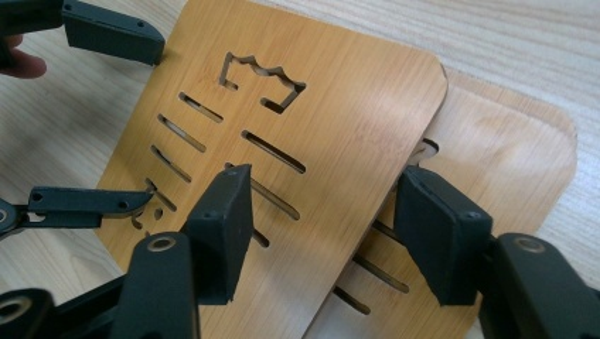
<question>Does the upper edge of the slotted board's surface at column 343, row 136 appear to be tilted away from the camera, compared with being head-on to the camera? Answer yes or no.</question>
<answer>Yes</answer>
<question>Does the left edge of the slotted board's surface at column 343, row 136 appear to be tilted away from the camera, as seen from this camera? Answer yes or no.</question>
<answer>Yes</answer>
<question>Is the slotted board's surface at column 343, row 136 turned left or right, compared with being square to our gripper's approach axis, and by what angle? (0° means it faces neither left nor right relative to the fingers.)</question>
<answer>Left by 25 degrees</answer>
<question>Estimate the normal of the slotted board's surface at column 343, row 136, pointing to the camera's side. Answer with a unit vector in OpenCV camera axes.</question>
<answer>x=-0.39, y=-0.10, z=-0.91</answer>
